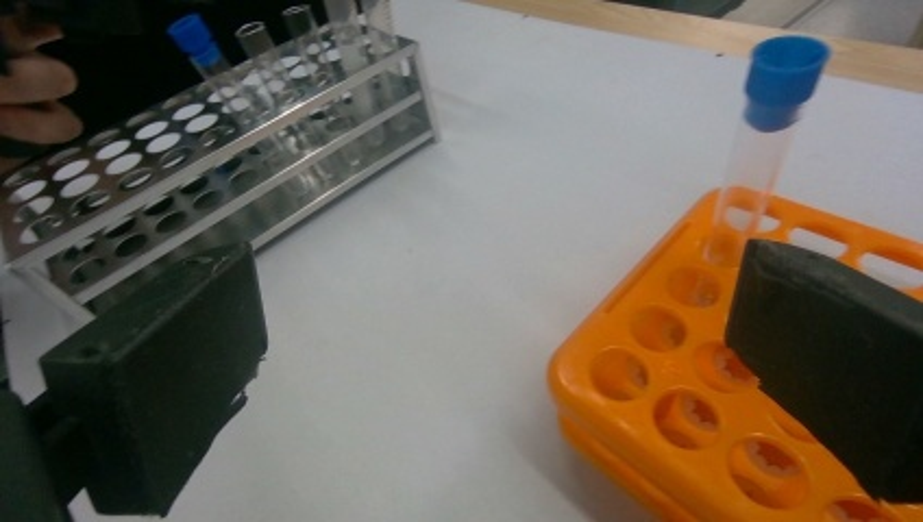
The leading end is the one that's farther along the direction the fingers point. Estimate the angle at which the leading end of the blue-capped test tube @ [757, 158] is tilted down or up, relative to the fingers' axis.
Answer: down by 52 degrees
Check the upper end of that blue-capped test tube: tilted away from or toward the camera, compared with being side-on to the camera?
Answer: toward the camera
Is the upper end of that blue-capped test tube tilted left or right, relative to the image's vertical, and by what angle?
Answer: right by 18 degrees
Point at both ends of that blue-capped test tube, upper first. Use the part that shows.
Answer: [797, 36] and [722, 265]
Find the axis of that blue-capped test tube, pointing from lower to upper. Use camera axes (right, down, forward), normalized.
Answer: (-0.26, -0.54, -0.80)
